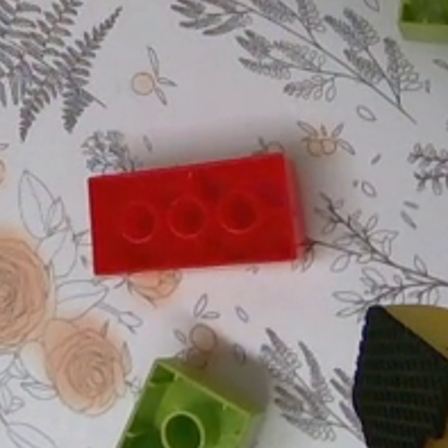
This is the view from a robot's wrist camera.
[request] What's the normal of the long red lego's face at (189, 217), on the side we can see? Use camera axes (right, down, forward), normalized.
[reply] (-0.23, -0.11, -0.97)
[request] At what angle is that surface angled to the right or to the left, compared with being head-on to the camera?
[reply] Left by 15°.
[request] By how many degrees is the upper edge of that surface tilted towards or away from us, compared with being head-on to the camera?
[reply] Away by 7°.
